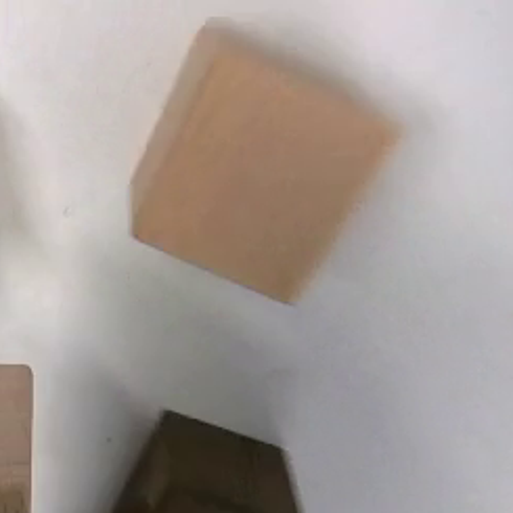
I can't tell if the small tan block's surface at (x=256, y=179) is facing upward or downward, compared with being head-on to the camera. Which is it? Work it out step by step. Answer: Normal (right, down, forward): [0.11, 0.33, -0.94]
Result: down
